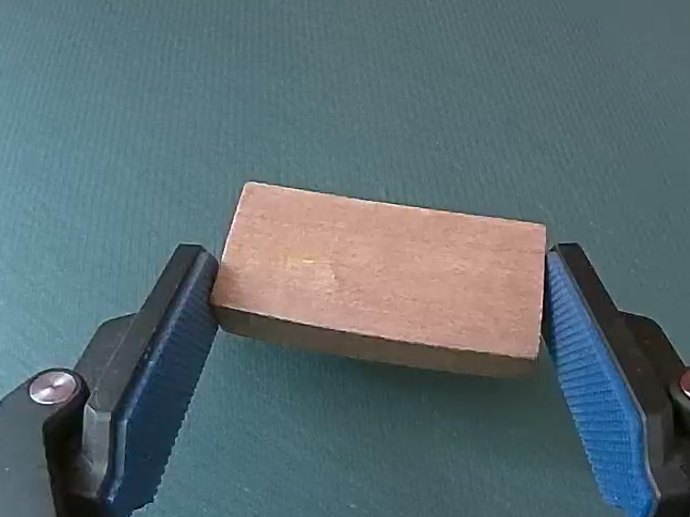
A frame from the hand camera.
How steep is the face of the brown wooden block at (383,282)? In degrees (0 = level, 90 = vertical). 9 deg
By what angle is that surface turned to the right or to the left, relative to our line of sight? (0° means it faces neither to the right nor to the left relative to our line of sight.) 3 deg left
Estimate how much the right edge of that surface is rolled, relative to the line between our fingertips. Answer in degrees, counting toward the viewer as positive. 4
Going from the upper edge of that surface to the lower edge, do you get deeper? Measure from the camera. No
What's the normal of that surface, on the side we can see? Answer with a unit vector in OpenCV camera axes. x=-0.10, y=-0.41, z=-0.91
